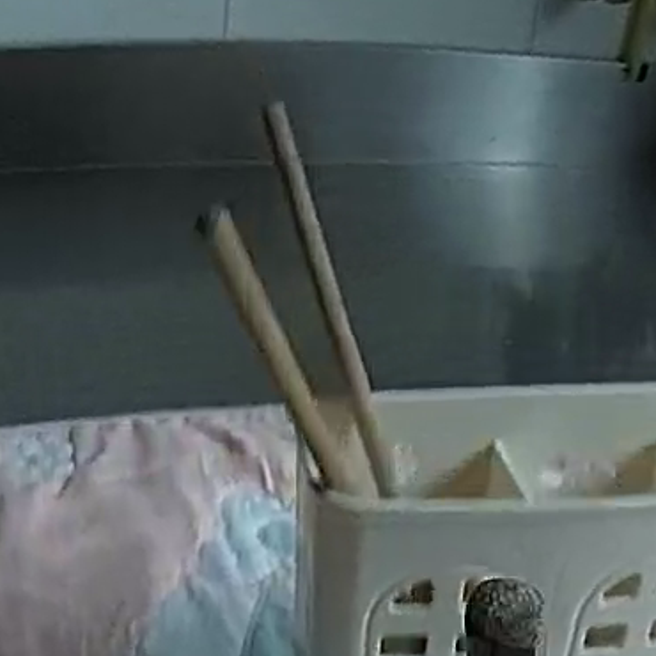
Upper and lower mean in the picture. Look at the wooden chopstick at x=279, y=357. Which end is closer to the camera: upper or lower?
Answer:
The upper end
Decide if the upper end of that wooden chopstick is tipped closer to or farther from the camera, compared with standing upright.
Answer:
Closer
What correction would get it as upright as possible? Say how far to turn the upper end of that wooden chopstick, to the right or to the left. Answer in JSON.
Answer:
{"turn": "right", "degrees": 24}
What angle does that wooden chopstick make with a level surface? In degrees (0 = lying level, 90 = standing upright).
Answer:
62 degrees
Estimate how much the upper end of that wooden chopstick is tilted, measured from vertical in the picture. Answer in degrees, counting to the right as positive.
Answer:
-26
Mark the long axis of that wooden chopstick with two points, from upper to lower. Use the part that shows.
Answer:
x=207, y=210 and x=353, y=503
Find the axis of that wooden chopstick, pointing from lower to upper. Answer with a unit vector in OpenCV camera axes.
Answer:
(-0.32, -0.73, -0.61)
